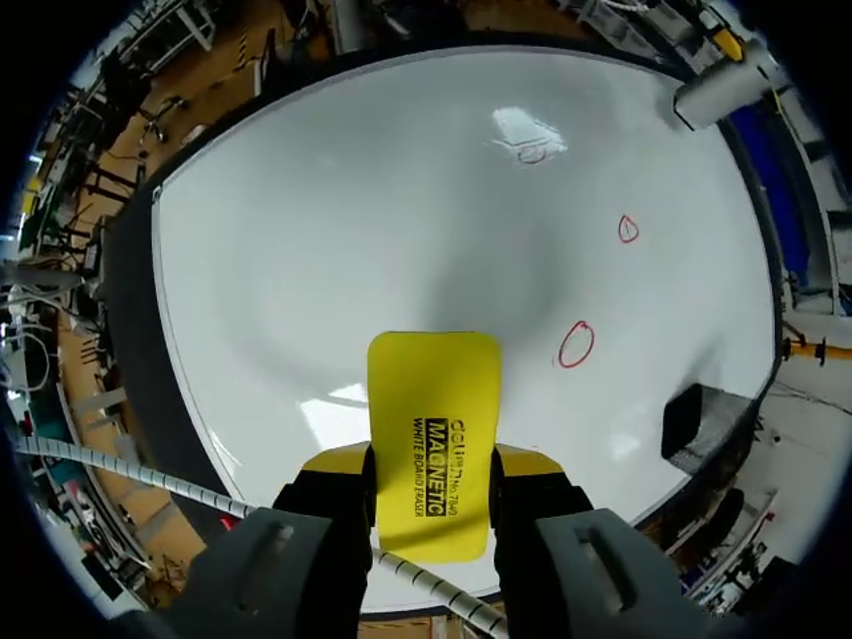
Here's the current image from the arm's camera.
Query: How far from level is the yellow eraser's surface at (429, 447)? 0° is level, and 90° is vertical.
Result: 7°
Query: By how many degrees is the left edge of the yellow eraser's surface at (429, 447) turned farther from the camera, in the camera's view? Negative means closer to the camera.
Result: -1
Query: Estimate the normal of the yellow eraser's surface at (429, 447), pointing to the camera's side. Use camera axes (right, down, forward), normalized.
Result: [0.00, -0.09, -1.00]
